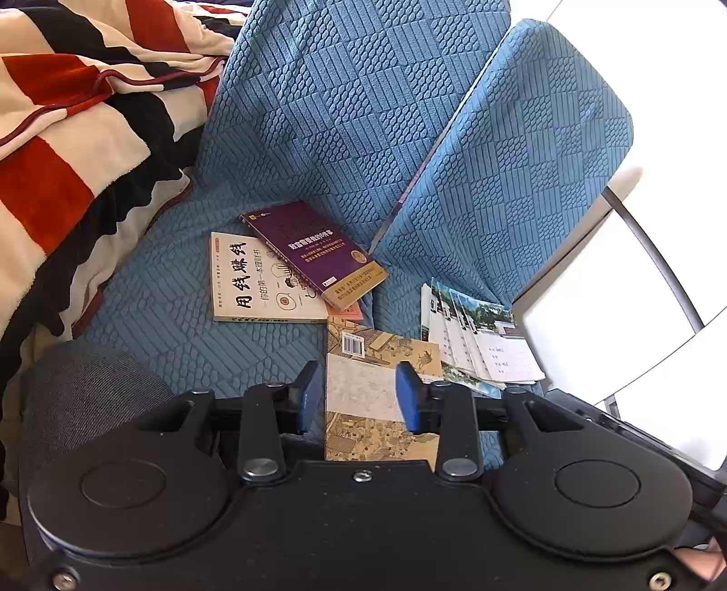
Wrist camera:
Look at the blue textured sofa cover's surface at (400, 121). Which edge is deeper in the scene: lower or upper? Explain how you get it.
Normal (right, down, forward): x=0.01, y=0.67, z=-0.74
Result: The lower edge
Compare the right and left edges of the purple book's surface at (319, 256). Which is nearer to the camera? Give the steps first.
Normal (right, down, forward): x=0.47, y=-0.65, z=-0.59
Result: The left edge
